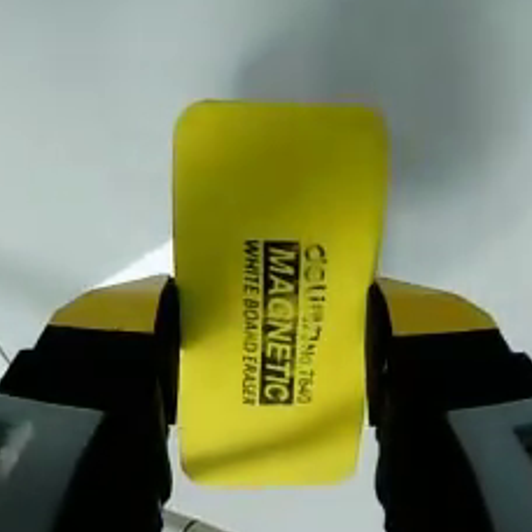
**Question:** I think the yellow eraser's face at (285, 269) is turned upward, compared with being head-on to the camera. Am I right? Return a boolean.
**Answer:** false

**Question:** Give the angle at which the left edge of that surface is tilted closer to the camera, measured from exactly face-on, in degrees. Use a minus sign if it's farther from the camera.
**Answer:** 4

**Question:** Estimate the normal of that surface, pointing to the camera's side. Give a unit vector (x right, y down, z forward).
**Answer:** [0.02, 0.24, -0.97]

